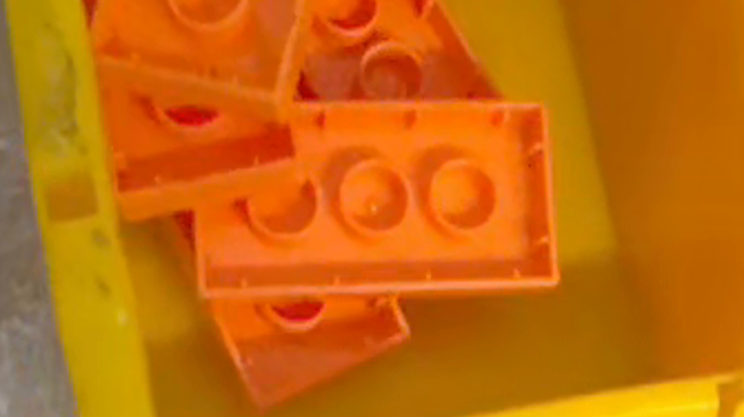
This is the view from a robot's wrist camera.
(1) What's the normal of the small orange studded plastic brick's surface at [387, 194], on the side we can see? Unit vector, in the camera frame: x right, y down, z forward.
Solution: [0.13, -0.18, -0.98]
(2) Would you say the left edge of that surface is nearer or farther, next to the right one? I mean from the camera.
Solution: nearer
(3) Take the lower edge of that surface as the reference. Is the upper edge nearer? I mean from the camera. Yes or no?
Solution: no
